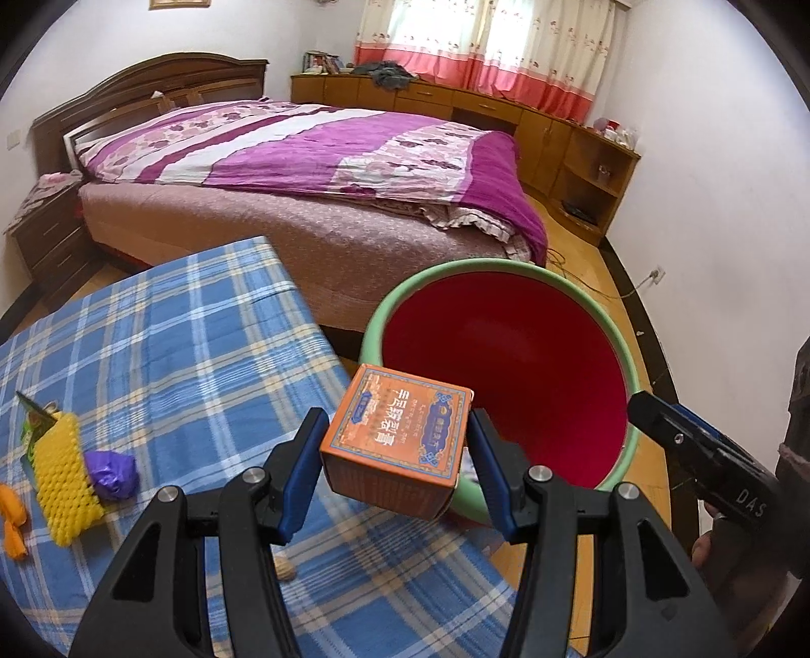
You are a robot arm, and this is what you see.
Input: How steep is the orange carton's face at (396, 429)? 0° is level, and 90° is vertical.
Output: 7°
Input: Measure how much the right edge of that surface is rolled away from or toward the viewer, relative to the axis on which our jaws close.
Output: away by 2°
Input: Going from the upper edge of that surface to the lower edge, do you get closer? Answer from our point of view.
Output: yes
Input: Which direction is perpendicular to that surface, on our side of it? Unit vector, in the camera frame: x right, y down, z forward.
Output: x=0.06, y=-0.76, z=-0.65
